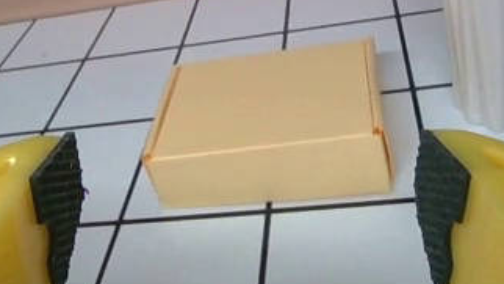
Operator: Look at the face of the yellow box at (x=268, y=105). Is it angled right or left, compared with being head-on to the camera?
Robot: Left
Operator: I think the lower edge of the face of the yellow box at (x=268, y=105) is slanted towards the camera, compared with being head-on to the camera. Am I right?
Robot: Yes
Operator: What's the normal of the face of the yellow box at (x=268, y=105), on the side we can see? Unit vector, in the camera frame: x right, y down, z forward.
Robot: x=-0.24, y=-0.72, z=-0.65
